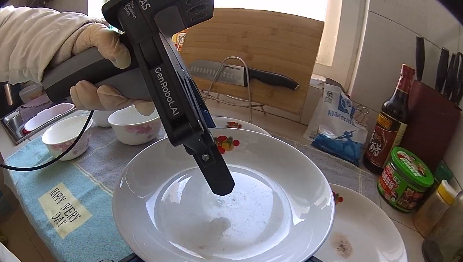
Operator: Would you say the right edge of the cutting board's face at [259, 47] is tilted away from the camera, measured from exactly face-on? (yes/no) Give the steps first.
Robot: Normal (right, down, forward): [-0.37, -0.06, -0.93]
Result: no
